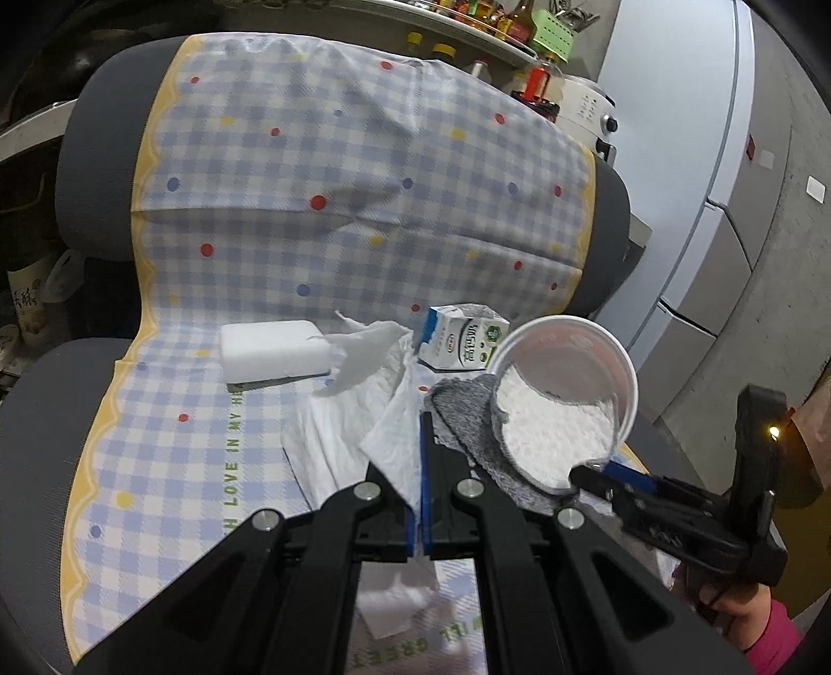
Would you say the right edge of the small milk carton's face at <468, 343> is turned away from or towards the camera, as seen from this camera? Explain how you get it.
Normal (right, down, forward): (0.56, 0.24, -0.79)
Result: Away
